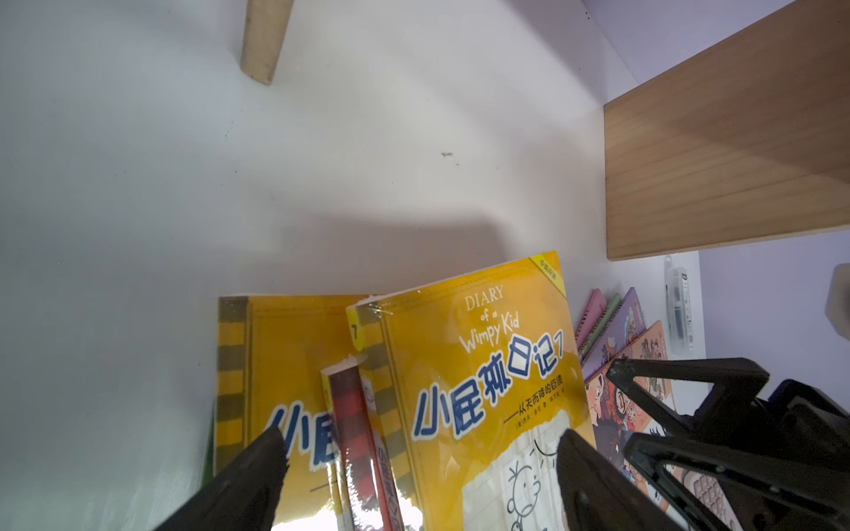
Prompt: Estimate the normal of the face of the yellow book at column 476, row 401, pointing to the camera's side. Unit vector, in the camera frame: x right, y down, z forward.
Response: x=0.59, y=-0.16, z=-0.79

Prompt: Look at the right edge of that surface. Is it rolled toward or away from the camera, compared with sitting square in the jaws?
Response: Away from the camera

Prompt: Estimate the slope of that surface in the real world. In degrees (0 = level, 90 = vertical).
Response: 1 degree

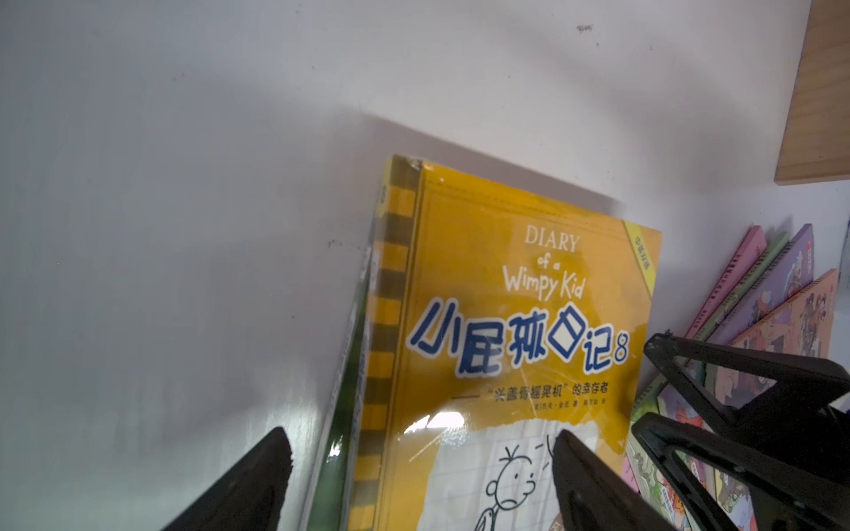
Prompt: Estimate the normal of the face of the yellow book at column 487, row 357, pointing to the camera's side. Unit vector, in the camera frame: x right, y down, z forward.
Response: x=0.41, y=0.07, z=-0.91

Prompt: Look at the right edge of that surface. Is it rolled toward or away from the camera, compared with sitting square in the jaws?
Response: Away from the camera

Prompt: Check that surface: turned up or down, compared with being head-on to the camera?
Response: Down

